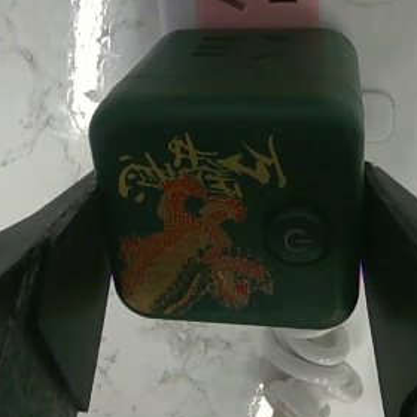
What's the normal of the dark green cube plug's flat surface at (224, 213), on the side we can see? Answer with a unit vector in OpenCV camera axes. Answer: [-0.19, 0.53, -0.82]
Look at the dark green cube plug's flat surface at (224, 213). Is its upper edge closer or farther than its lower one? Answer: Closer.
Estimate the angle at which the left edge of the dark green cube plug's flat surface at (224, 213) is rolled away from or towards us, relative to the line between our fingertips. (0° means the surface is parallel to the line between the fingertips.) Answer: 8 degrees away.
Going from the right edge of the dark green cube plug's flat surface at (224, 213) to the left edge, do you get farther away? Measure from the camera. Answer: Yes.
